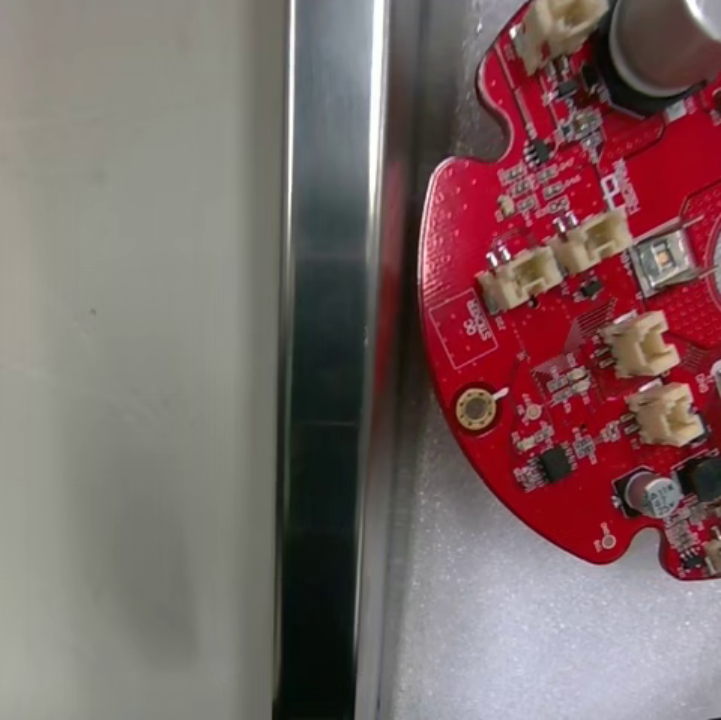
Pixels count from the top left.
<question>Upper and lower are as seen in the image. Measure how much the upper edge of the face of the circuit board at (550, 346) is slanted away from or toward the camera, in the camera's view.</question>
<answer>0 degrees</answer>
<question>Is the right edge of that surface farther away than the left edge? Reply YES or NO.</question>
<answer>YES</answer>
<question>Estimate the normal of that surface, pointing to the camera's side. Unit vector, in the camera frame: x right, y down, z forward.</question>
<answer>[0.12, 0.01, -0.99]</answer>
